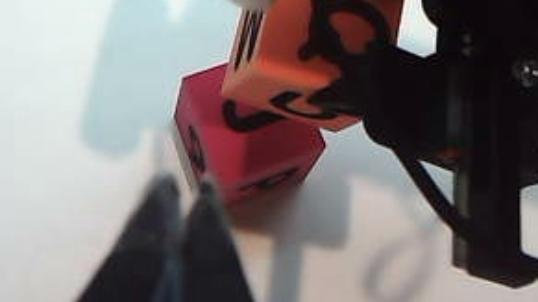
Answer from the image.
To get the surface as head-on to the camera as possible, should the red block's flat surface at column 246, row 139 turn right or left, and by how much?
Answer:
Turn it 12 degrees left
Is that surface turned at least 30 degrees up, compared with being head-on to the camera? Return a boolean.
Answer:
False
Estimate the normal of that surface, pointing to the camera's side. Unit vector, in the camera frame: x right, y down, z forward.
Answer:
[0.22, -0.27, -0.94]
